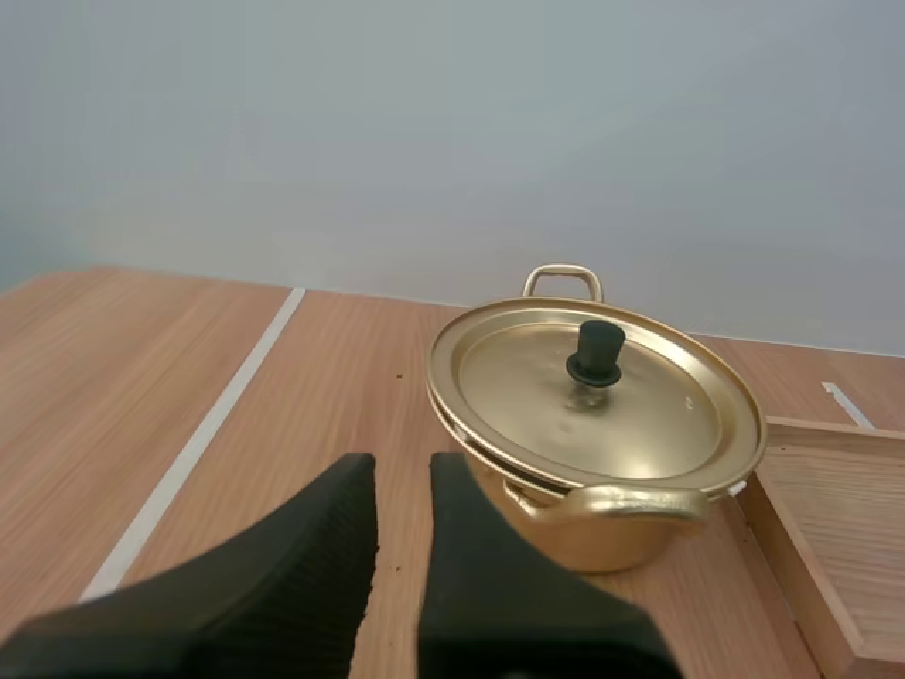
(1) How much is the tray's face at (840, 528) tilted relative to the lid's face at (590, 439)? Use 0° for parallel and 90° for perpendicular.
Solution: 1°.
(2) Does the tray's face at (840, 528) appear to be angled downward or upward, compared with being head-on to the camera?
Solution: Up.
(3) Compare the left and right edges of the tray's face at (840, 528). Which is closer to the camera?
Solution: Left.
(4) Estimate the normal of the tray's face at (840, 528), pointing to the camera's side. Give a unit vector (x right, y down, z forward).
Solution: [0.09, -0.86, -0.51]
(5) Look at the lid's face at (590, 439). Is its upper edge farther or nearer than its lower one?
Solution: Farther.
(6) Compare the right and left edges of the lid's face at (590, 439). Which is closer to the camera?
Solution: Left.
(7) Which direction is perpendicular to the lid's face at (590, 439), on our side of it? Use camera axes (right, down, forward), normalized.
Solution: [0.09, -0.86, -0.50]
